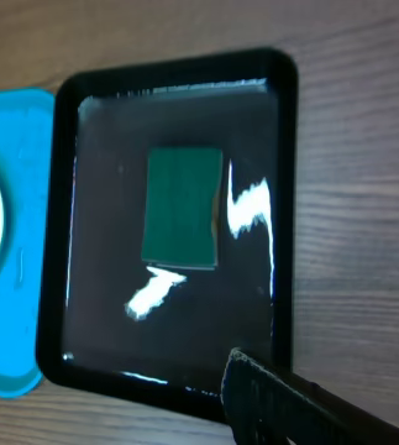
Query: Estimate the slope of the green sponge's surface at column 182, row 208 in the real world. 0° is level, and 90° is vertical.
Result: 1°
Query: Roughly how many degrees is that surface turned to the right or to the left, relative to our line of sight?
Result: To the left by 5°
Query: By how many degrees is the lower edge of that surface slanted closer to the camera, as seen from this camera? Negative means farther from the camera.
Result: 8
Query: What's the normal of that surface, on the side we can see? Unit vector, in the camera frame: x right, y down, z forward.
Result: x=-0.05, y=-0.10, z=-0.99
